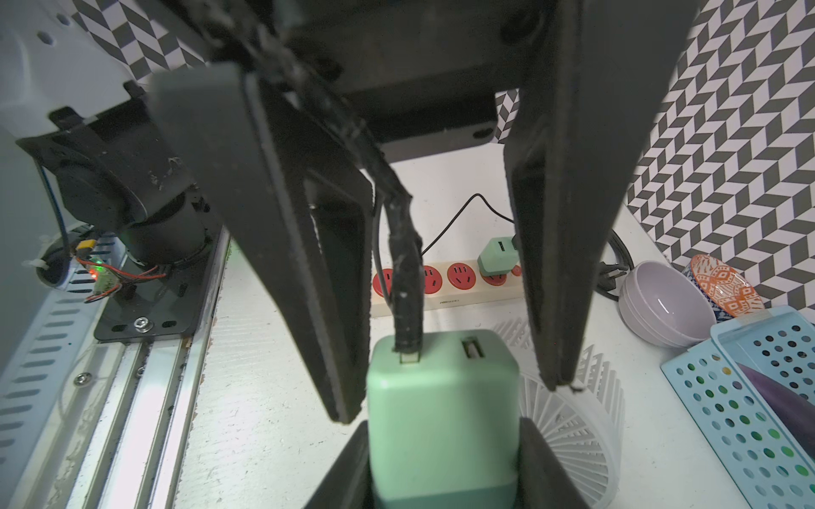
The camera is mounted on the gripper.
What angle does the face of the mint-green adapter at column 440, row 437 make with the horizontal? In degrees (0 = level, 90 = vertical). 41°
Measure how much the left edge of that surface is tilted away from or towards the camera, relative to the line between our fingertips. towards by 5°
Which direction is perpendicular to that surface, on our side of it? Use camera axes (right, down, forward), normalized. [0.02, 0.05, -1.00]
